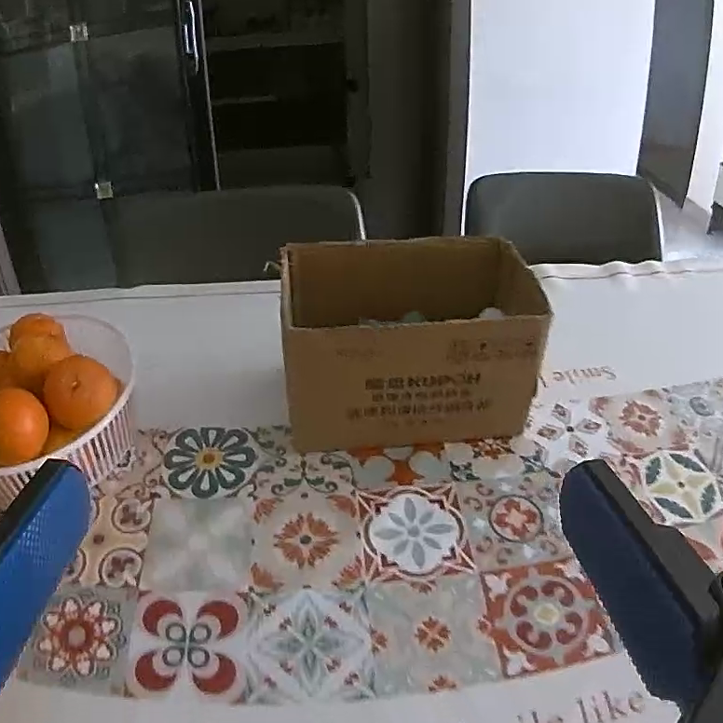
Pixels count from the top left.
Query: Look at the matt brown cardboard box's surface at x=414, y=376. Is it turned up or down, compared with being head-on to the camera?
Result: Down.
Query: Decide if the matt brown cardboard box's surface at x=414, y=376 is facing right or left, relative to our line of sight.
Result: Right.
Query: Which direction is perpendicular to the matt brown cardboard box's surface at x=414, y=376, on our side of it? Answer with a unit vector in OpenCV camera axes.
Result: x=0.08, y=0.65, z=-0.76
